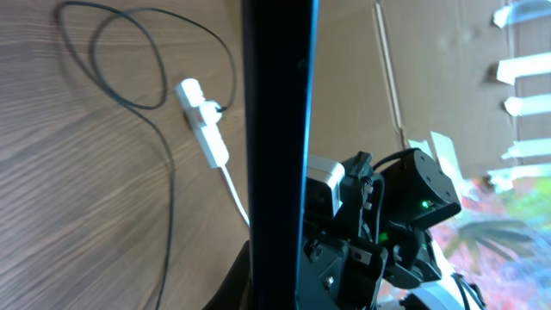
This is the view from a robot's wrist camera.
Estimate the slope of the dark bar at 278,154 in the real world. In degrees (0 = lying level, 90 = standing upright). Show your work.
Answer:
Ends: upper 281,0; lower 275,309
Axis, lower to upper (right, down, forward): (0.01, -0.92, -0.40)
Up: (0.91, -0.20, -0.38)
Result: 20 degrees
